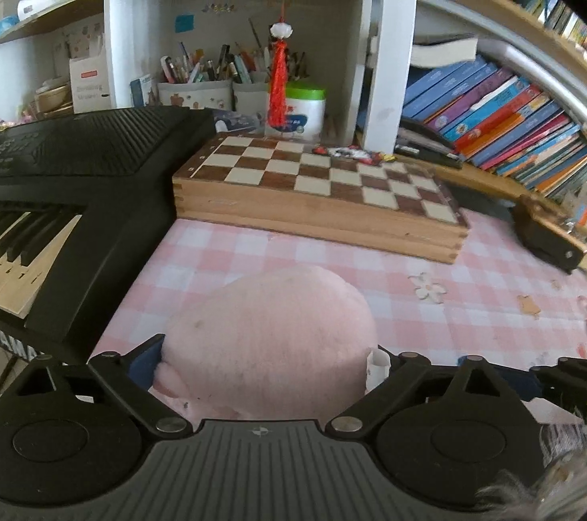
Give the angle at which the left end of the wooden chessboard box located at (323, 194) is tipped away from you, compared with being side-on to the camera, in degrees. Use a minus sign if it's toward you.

0

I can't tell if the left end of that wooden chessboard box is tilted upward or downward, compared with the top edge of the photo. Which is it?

up

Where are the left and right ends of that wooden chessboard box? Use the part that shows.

(174, 170) and (468, 233)

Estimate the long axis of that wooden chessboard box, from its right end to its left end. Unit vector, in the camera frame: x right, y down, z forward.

x=-0.97, y=-0.22, z=0.06

